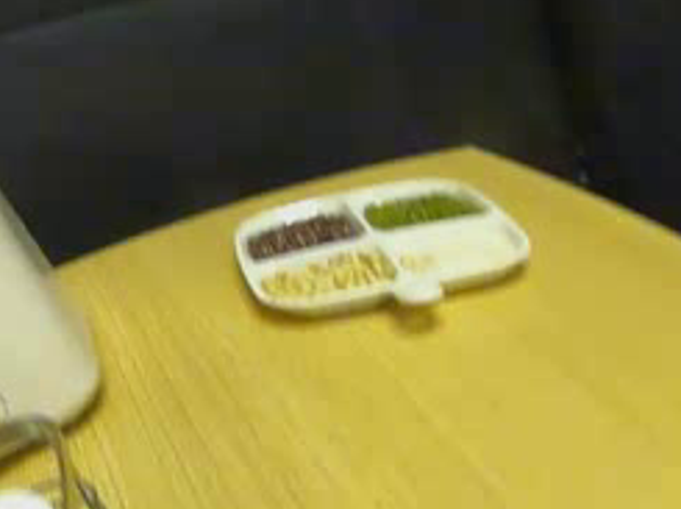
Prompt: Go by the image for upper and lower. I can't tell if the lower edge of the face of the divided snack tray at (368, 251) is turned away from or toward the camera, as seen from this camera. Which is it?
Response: Toward

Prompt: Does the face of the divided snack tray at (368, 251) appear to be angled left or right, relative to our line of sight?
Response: Left

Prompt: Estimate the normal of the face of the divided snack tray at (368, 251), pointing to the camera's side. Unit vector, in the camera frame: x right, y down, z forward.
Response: (-0.25, -0.87, -0.43)

